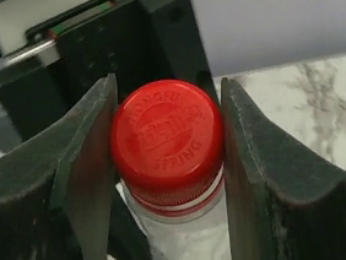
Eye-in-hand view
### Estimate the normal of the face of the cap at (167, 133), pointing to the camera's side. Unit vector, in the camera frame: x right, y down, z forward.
[-0.15, -0.44, -0.88]

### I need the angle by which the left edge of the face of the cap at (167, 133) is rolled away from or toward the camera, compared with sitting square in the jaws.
6° away from the camera

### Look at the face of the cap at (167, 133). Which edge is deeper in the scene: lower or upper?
The upper edge

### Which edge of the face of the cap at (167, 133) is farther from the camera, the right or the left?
The left edge

